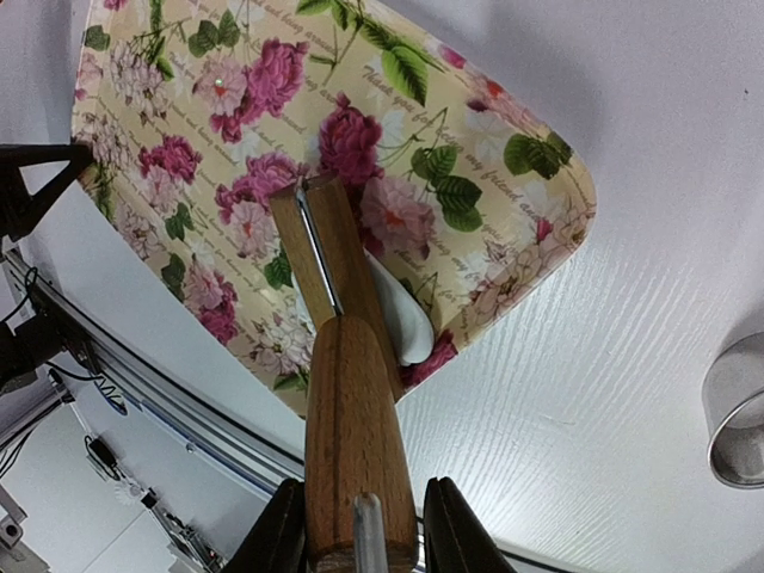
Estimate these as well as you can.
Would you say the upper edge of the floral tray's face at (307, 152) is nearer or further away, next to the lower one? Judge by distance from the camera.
Nearer
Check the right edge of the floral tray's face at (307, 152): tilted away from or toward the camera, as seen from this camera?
Toward
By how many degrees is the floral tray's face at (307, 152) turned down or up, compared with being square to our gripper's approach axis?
Down by 2°
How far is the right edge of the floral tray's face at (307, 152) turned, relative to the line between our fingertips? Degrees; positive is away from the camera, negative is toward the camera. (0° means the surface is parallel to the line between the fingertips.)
-27
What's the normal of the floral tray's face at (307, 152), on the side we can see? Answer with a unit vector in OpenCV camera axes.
(-0.44, 0.43, -0.79)
